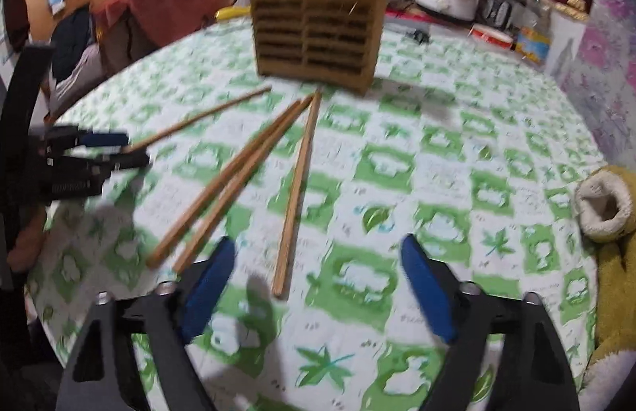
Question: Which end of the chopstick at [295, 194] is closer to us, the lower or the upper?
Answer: The lower end.

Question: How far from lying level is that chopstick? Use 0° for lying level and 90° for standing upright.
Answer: 1°.

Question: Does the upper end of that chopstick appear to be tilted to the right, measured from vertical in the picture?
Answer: Yes.

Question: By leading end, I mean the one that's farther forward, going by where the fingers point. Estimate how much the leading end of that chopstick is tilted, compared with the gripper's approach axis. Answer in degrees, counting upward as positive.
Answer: 32

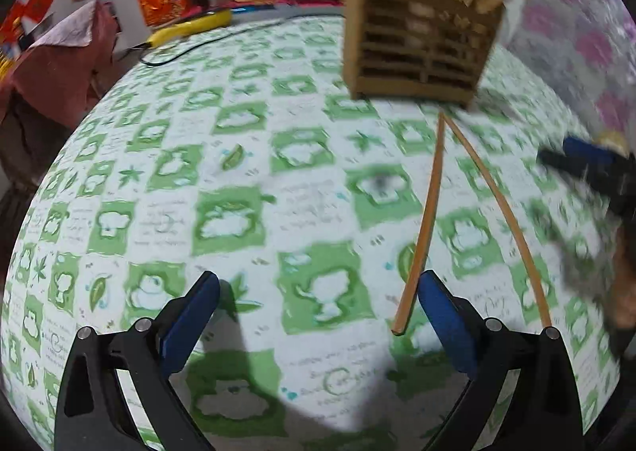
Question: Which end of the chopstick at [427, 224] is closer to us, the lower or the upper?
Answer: The lower end.

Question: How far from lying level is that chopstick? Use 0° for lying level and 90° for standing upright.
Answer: 0°.

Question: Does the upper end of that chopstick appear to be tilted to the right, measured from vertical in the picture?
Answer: Yes.

